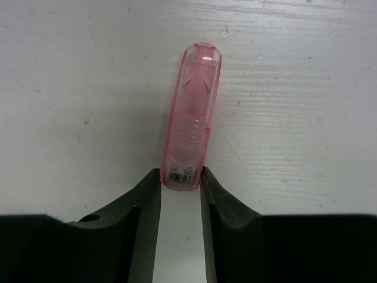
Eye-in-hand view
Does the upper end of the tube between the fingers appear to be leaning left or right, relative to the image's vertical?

Right.

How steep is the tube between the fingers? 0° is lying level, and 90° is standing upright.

10 degrees.

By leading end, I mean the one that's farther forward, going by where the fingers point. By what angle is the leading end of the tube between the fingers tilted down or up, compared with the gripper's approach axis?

49 degrees up.

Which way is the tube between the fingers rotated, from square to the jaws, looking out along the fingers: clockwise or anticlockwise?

Clockwise.

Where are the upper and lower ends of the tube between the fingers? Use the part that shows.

(206, 43) and (176, 190)

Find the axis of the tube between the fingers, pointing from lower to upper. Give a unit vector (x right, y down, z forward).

x=0.20, y=-0.97, z=-0.14

